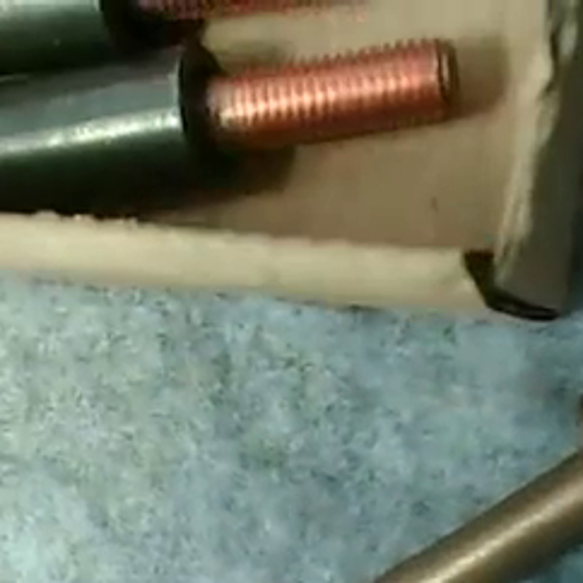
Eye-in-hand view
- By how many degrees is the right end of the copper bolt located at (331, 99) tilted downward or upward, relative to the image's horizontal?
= Up by 9°.
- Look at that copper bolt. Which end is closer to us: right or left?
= Right.
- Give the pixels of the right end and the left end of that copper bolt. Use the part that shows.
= (456, 79) and (209, 118)
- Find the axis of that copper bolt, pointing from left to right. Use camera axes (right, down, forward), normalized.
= x=0.95, y=-0.09, z=-0.29
